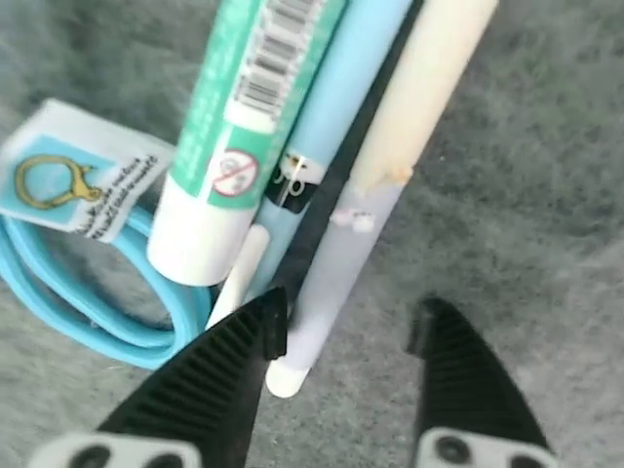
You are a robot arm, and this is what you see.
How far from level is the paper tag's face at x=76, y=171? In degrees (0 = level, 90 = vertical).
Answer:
25 degrees
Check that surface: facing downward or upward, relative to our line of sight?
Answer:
down
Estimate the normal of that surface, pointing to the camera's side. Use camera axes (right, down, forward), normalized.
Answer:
[0.37, 0.58, -0.73]
